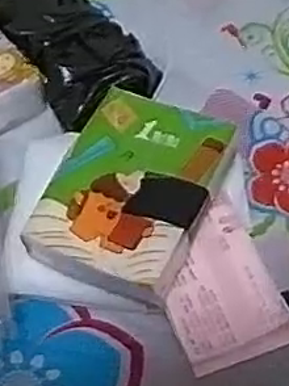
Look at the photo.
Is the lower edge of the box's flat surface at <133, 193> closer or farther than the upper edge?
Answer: Closer
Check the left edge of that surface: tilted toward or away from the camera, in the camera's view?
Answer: Away
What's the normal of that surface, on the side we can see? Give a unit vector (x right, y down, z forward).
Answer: x=-0.12, y=-0.45, z=-0.89
